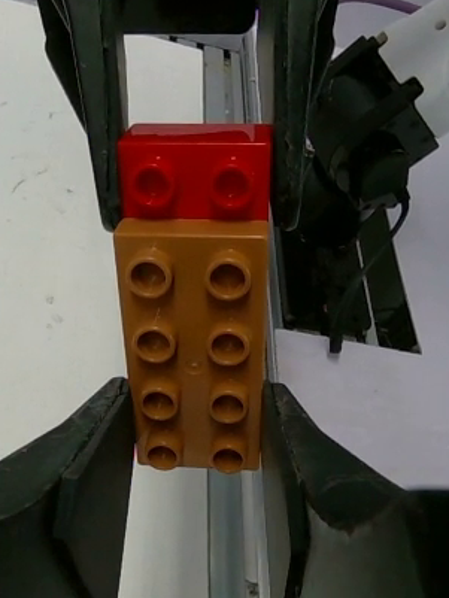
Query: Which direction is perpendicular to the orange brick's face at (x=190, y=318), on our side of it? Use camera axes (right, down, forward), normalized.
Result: [-0.07, 0.46, -0.89]
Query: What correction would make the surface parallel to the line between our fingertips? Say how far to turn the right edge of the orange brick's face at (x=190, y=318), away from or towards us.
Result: turn it 4 deg away from us
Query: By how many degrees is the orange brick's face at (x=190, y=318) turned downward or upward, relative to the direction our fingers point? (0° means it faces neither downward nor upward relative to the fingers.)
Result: 21 deg up
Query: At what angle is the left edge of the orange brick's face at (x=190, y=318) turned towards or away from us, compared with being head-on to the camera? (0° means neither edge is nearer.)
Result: 8 deg away
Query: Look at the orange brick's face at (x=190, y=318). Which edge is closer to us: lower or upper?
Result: upper
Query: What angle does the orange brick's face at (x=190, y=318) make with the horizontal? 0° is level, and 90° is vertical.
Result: 66 deg
